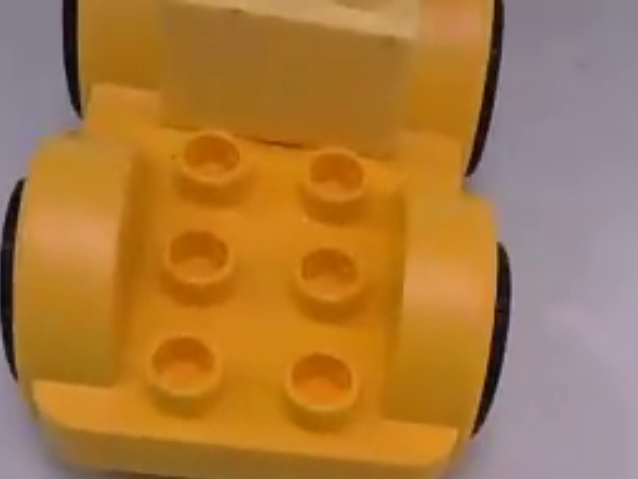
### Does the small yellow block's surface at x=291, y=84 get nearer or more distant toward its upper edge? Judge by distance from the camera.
Nearer.

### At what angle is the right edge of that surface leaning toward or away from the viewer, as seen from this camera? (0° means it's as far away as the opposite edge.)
Toward by 7°.

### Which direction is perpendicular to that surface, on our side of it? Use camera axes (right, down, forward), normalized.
[-0.08, 0.65, -0.75]

